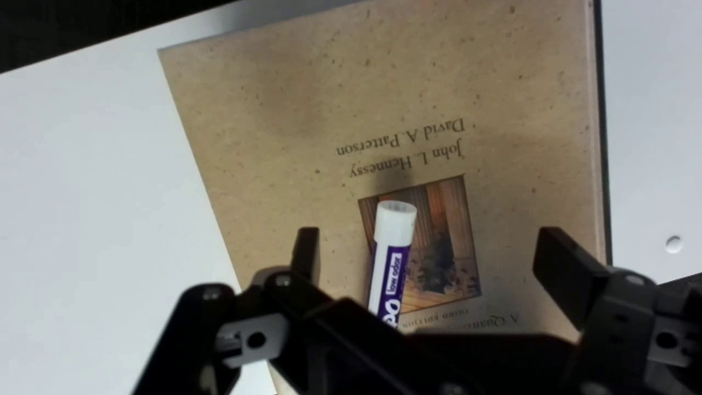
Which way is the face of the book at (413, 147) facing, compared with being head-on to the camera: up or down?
down
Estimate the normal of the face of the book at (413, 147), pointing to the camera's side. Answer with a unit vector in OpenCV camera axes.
x=0.06, y=0.28, z=-0.96
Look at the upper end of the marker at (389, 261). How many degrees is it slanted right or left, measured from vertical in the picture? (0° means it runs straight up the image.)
right by 7 degrees
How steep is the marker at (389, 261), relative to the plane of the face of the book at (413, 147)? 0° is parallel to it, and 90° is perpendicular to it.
1 degree
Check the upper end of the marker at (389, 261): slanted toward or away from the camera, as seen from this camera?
toward
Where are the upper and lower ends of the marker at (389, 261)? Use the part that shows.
(396, 200) and (382, 325)
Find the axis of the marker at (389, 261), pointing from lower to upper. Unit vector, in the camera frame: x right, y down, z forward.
x=0.07, y=-0.95, z=-0.30
